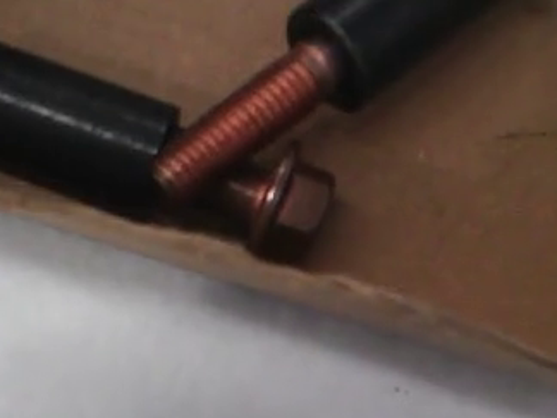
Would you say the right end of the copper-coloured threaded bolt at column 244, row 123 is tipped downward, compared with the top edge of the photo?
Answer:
Nope
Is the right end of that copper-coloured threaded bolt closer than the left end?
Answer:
Nope
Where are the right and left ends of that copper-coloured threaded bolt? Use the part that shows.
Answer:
column 334, row 54 and column 161, row 186
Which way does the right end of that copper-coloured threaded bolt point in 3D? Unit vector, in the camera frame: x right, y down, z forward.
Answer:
x=0.75, y=-0.57, z=0.32
